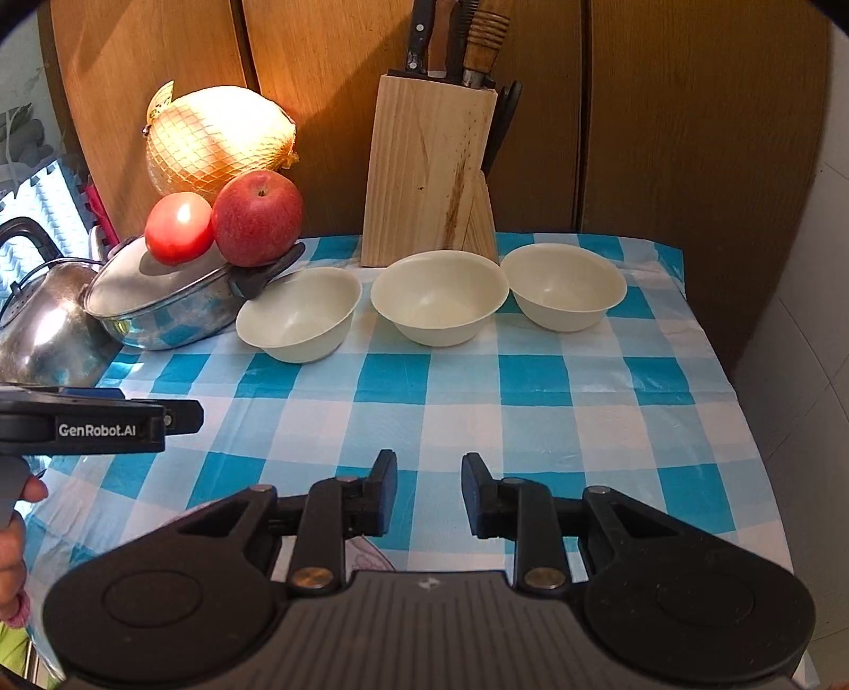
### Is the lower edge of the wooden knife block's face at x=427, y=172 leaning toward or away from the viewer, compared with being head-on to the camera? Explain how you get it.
Normal (right, down, forward): (-0.11, 0.66, -0.74)
Result: away

